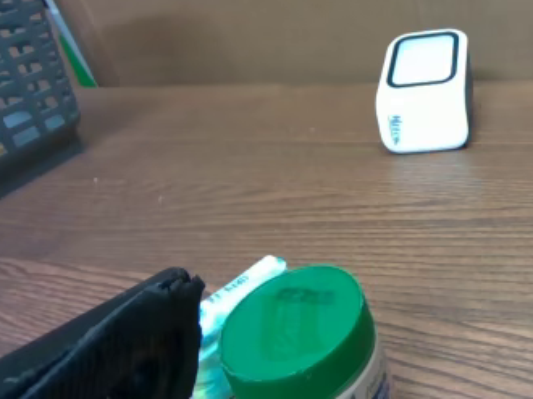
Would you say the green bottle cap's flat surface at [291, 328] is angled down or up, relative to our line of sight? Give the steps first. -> Normal (right, down, forward): x=-0.31, y=-0.82, z=-0.49
Result: Up.
